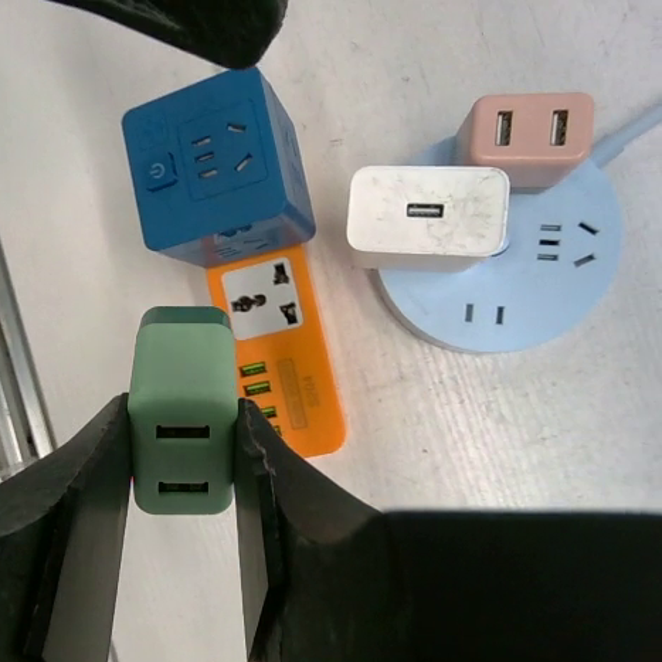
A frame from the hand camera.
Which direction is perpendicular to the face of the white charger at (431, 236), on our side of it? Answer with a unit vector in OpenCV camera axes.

[-0.04, -0.01, -1.00]

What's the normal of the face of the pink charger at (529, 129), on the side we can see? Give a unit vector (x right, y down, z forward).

[-0.05, -0.02, -1.00]

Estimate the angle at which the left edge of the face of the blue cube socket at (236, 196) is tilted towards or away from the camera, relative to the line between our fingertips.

away by 20 degrees

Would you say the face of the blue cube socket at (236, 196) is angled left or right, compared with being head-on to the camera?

left

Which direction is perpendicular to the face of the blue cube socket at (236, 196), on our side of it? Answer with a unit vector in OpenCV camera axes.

[-0.13, -0.01, -0.99]

